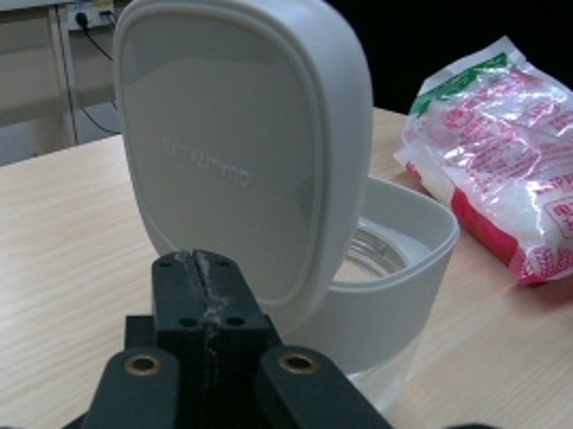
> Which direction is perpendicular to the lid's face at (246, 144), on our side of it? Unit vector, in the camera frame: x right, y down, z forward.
x=-0.65, y=0.37, z=-0.66
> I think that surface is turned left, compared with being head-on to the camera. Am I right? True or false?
true
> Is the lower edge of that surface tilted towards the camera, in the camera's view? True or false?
false
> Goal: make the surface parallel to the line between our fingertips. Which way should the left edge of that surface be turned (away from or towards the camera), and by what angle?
turn it 53° towards the camera
